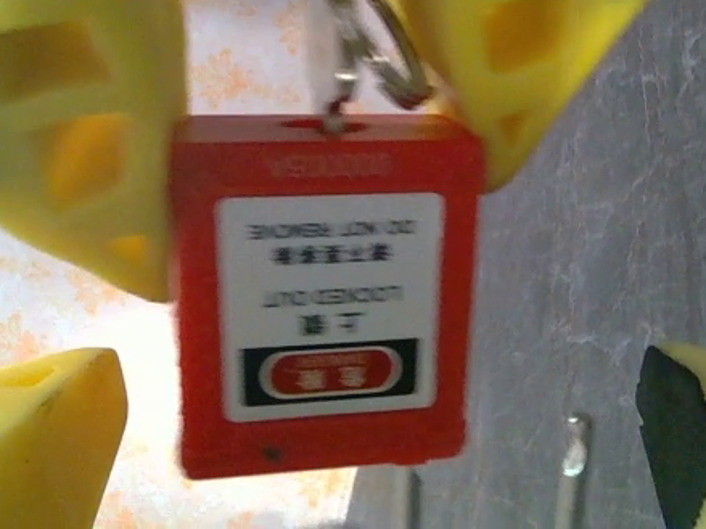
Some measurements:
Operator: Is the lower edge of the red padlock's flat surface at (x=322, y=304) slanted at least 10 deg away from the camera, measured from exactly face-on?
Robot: yep
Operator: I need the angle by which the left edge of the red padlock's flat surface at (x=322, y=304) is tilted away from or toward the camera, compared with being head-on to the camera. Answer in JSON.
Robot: {"direction": "toward", "degrees": 6}
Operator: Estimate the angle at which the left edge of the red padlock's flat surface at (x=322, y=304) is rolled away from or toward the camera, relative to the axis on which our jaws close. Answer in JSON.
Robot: {"direction": "toward", "degrees": 10}
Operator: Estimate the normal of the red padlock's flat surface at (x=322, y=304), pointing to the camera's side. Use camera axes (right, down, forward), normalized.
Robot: [0.14, 0.40, -0.91]
